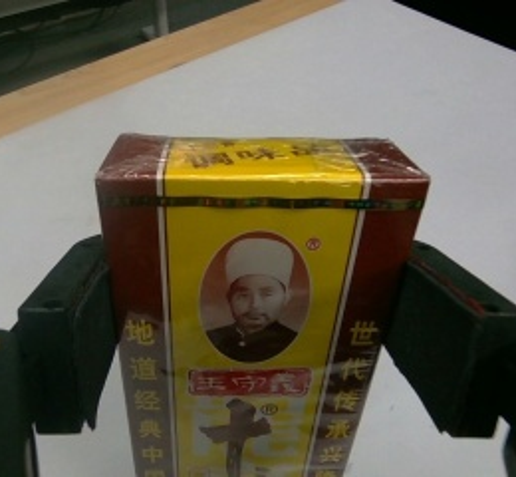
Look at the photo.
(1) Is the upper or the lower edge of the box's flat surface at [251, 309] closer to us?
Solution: Upper
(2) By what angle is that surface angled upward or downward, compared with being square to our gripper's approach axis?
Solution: 8° down
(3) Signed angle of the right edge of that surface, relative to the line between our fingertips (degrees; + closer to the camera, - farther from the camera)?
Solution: 0
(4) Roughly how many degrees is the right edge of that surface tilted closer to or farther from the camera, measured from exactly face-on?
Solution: 6° farther
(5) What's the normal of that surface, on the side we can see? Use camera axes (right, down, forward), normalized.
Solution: [0.11, 0.43, -0.90]
